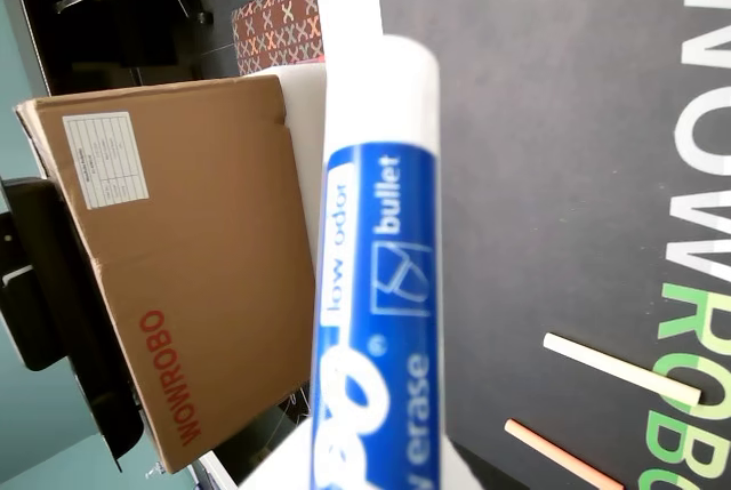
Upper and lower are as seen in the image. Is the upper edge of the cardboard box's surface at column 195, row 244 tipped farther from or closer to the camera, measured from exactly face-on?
Closer.
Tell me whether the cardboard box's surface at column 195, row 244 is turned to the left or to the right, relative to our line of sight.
Right.
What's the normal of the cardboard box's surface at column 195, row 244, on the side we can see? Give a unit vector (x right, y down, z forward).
(0.65, 0.25, -0.71)
